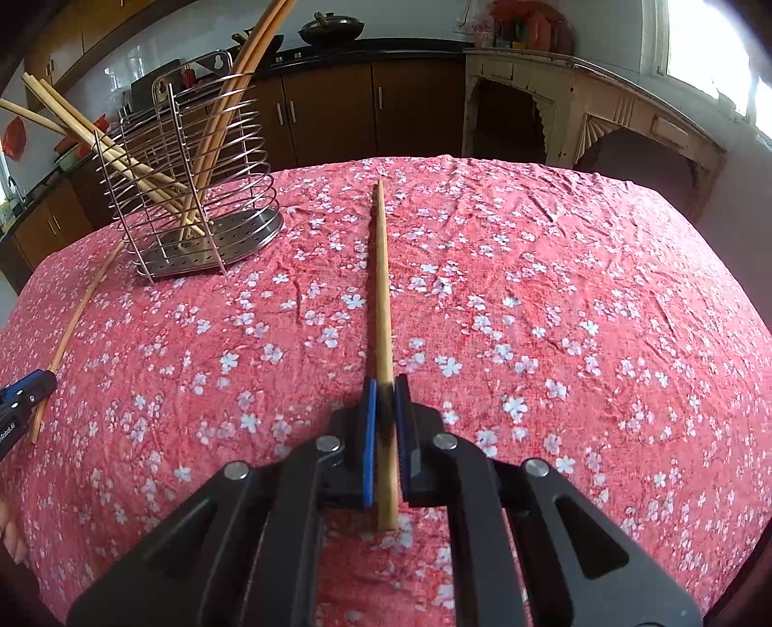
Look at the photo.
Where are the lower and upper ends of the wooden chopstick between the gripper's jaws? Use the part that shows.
<388, 530> and <379, 180>

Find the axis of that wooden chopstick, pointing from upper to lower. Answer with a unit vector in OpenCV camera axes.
x=0.03, y=0.77, z=-0.64

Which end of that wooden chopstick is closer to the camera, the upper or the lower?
lower

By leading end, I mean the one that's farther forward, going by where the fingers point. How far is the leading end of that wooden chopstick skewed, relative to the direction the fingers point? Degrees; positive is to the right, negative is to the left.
-2

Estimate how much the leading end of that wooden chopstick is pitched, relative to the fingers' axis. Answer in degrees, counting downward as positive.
-35

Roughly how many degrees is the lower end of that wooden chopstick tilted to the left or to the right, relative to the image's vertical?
1 degree right

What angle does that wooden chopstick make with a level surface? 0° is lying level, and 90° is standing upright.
0 degrees

